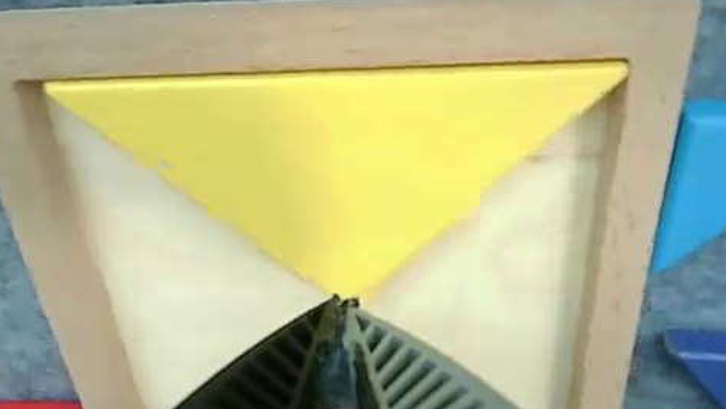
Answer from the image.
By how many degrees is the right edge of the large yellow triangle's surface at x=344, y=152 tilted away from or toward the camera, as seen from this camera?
6° toward the camera.
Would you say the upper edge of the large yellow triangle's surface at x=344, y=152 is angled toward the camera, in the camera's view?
Yes.
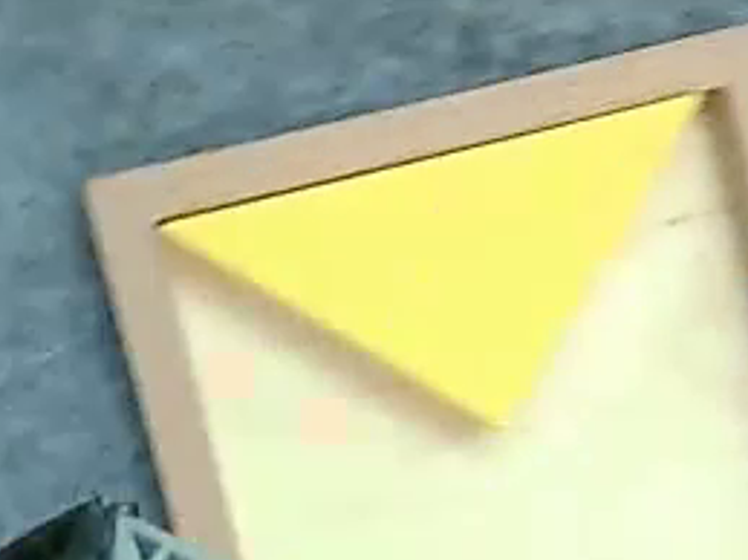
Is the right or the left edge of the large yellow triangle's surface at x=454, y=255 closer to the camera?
The left edge.
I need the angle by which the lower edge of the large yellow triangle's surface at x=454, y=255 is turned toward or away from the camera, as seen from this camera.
1° toward the camera.
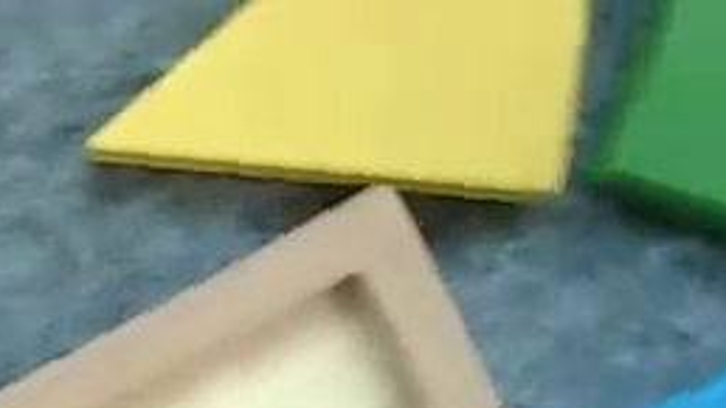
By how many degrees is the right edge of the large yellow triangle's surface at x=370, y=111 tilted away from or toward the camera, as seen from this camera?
16° away from the camera.
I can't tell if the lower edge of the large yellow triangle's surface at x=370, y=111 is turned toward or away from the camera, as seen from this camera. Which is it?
Toward the camera.
